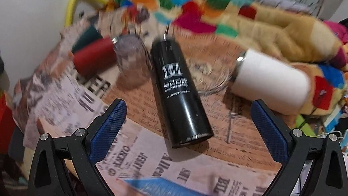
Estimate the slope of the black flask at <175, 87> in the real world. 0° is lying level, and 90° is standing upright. 1°.
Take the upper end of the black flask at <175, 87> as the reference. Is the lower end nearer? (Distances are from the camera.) Yes.
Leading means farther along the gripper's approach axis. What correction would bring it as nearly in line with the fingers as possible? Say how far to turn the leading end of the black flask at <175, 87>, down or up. Turn it down by 34°.
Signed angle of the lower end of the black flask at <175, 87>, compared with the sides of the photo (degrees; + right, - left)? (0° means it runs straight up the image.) 17
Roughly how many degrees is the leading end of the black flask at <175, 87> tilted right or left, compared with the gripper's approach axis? Left by 21°.
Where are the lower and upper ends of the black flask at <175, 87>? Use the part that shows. <194, 143> and <158, 29>
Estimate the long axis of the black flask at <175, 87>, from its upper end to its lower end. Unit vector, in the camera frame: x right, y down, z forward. (0.25, 0.86, -0.44)
